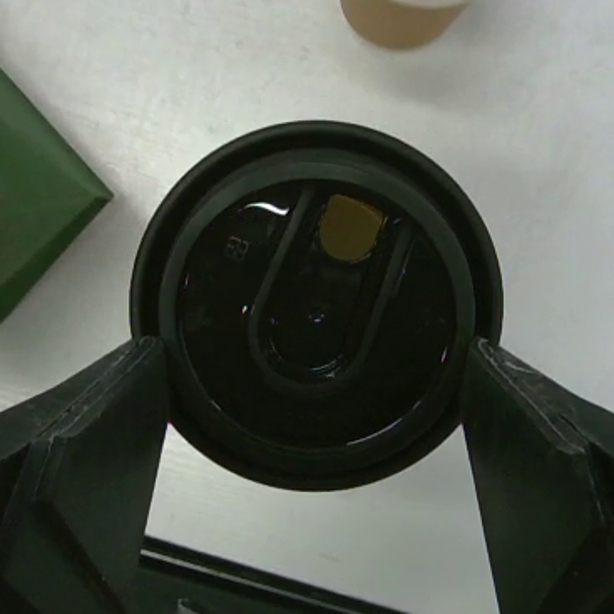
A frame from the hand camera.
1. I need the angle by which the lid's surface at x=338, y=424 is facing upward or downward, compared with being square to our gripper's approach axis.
45° upward
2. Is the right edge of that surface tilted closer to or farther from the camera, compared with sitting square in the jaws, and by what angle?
3° farther from the camera
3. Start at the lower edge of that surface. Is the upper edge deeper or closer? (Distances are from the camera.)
closer
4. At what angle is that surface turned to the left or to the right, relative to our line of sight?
5° to the right
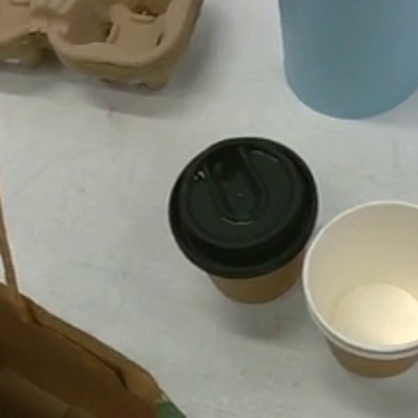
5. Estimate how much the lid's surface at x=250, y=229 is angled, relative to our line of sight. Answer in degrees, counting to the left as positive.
8
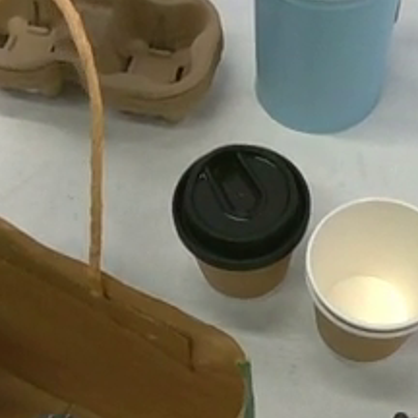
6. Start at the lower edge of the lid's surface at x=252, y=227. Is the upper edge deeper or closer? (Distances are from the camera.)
deeper
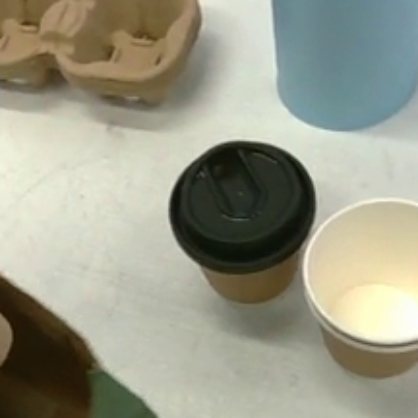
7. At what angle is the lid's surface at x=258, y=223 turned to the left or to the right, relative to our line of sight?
5° to the left
